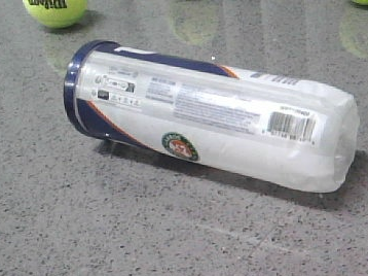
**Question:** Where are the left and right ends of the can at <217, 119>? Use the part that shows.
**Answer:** <64, 77> and <354, 156>

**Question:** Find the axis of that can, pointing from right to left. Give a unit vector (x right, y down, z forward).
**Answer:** x=-0.84, y=-0.23, z=0.50

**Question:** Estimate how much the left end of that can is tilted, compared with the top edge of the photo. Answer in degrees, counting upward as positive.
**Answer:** 15

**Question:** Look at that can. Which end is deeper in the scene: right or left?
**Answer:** left

